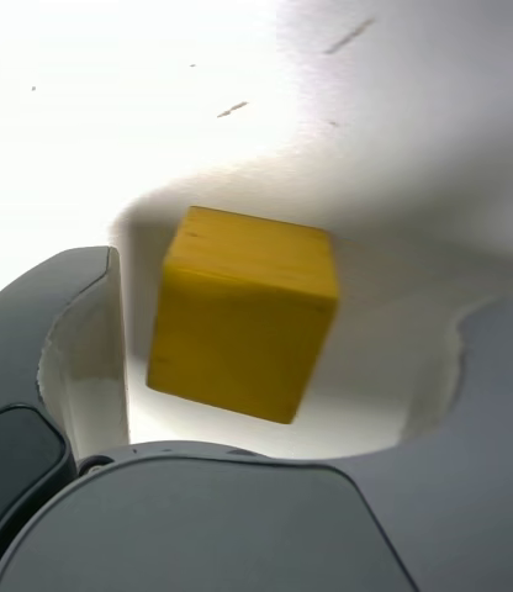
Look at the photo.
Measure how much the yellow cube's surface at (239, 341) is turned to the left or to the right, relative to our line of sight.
to the left by 6 deg

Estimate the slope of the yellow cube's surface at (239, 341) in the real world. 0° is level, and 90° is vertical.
2 deg

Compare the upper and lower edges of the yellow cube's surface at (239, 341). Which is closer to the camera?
the upper edge

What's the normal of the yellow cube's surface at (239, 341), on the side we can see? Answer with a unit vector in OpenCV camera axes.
[-0.05, 0.46, -0.88]

